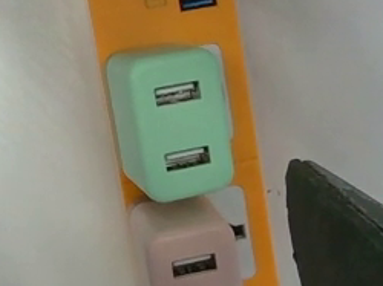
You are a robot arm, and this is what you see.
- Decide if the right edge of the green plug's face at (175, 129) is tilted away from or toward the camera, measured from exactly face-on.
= Away
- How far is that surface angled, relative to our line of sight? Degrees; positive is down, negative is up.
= 8
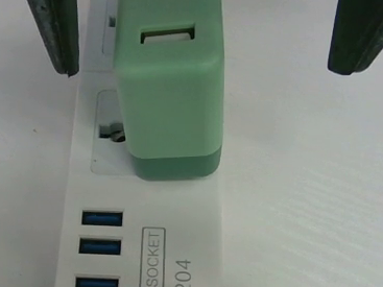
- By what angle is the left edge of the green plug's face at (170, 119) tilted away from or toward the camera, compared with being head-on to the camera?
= 1° away
